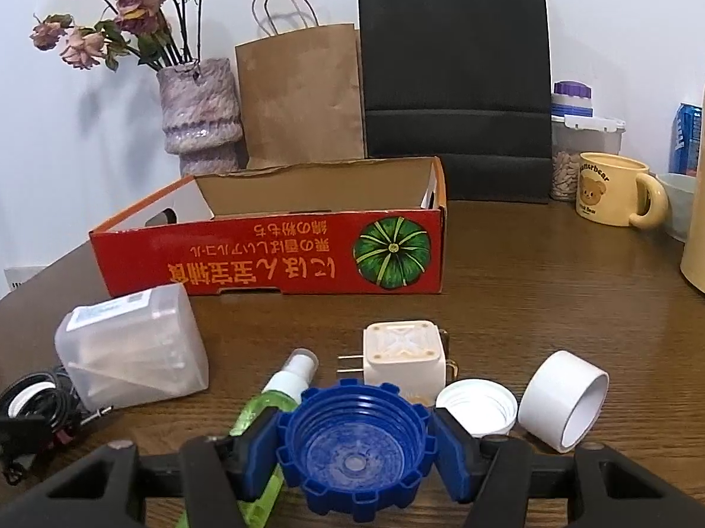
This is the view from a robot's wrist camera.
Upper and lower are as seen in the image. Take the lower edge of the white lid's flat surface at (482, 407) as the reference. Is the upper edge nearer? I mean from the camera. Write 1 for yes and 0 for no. 0
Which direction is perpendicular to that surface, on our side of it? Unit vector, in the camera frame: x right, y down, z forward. x=-0.10, y=-0.88, z=-0.47
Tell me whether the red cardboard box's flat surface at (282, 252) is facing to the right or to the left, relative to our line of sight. to the left
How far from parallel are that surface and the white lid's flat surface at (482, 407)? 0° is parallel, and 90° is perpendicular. 88°
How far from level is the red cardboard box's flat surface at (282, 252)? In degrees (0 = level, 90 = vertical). 87°
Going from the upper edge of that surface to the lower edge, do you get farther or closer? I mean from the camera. farther
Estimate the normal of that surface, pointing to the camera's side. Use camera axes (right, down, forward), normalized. x=-0.14, y=0.45, z=-0.88
